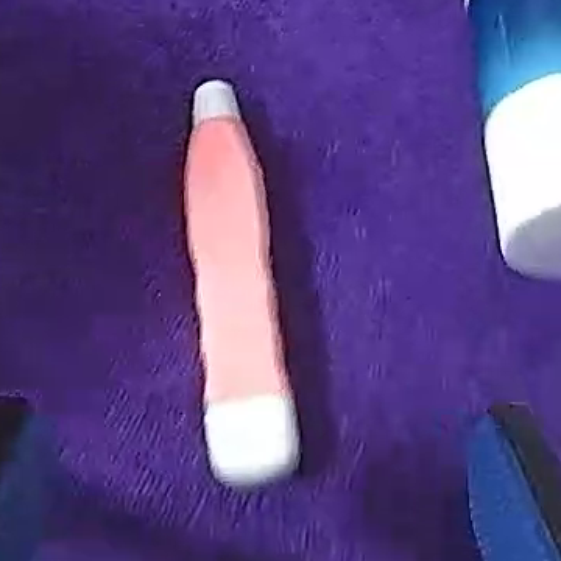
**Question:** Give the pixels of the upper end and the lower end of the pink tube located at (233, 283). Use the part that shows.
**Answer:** (211, 81) and (257, 485)

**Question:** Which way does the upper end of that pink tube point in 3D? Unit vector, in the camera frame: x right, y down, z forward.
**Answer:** x=-0.13, y=-0.89, z=0.44

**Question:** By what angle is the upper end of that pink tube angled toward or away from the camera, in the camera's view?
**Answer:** 27 degrees away

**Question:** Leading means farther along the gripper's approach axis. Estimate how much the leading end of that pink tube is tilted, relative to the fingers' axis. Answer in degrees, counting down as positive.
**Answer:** -43

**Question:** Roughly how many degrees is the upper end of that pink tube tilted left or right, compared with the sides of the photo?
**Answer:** 7 degrees left

